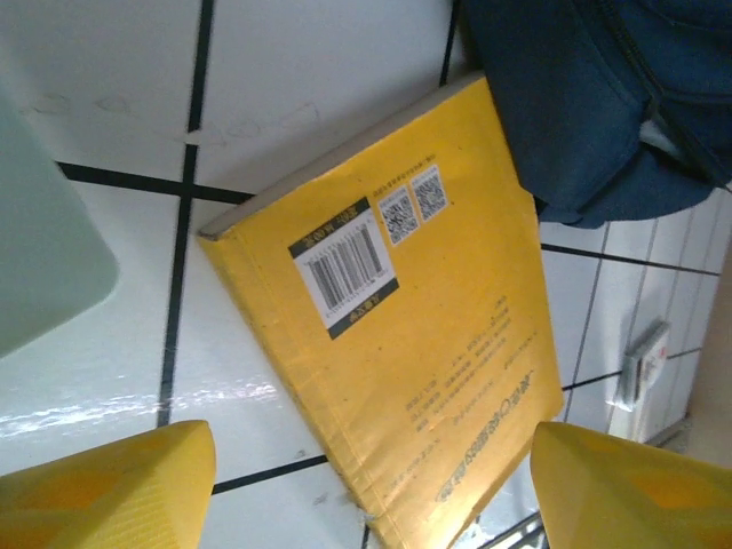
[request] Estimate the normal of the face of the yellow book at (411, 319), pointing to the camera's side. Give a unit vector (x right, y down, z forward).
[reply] x=0.62, y=0.20, z=-0.76
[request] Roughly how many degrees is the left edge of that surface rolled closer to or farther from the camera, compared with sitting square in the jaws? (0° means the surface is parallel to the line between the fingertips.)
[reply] closer by 39 degrees
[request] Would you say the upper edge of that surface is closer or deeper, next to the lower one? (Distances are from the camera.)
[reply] closer
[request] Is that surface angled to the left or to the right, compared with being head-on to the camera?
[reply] right
